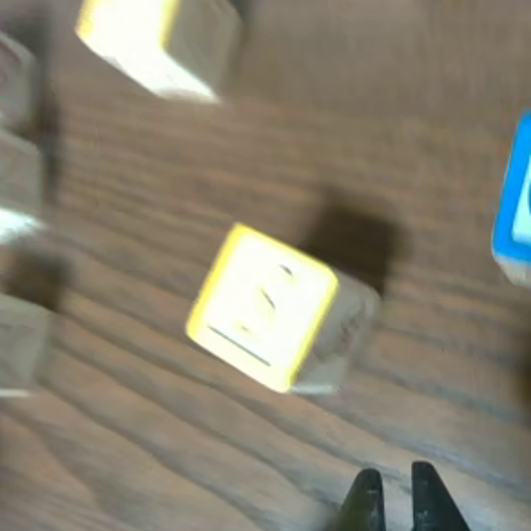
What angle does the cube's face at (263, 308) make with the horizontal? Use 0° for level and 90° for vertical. 1°
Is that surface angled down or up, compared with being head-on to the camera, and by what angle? up by 9°
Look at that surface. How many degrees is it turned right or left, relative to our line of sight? left by 32°
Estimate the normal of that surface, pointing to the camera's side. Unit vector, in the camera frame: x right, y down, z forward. [-0.52, -0.20, -0.83]
